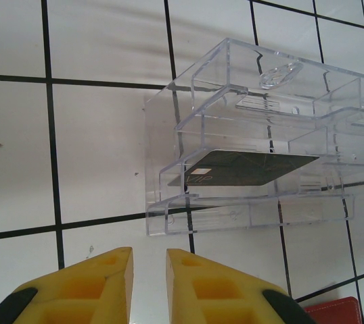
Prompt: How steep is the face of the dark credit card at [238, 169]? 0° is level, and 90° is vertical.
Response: 72°

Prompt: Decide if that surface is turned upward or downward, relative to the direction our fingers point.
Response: Downward

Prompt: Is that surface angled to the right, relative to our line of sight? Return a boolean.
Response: True

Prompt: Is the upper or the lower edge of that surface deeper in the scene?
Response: The lower edge

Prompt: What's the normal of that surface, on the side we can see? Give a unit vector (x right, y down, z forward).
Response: [0.18, 0.91, -0.37]

